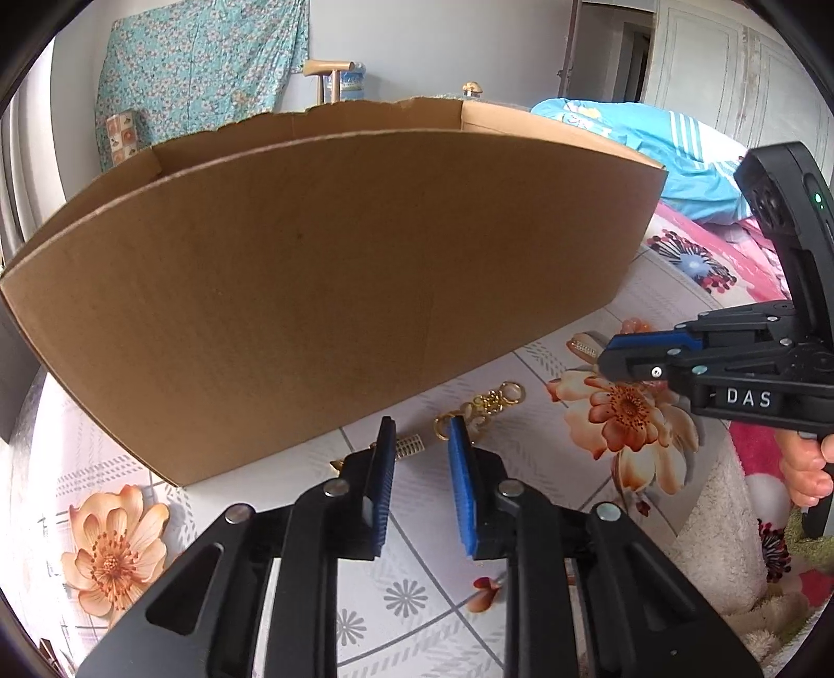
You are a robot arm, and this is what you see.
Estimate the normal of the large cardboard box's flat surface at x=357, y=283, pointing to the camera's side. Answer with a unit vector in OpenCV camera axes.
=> [0.49, 0.68, -0.55]
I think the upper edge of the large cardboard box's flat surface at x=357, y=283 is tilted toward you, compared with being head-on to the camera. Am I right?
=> Yes
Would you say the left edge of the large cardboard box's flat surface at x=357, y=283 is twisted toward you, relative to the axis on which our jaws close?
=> Yes
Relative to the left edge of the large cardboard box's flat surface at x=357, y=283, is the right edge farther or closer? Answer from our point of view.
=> Farther
